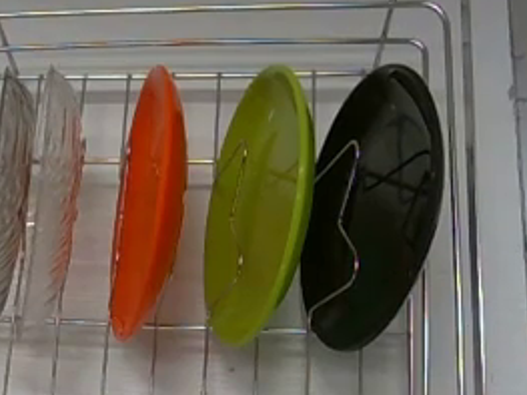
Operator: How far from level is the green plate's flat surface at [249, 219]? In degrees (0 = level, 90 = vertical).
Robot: 64 deg
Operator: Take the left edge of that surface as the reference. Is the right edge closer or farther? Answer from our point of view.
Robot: closer
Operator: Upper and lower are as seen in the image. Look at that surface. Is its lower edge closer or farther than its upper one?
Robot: closer
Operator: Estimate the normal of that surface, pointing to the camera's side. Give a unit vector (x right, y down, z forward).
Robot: (-0.89, -0.22, -0.40)
